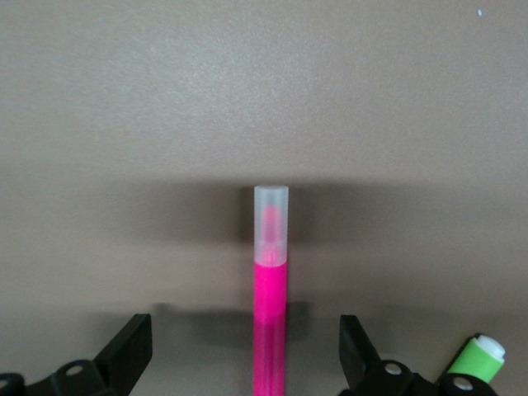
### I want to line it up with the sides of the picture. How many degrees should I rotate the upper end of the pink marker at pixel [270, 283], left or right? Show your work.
Ends: upper [271, 186]; lower [269, 395]
Result: turn it left by 1 degree

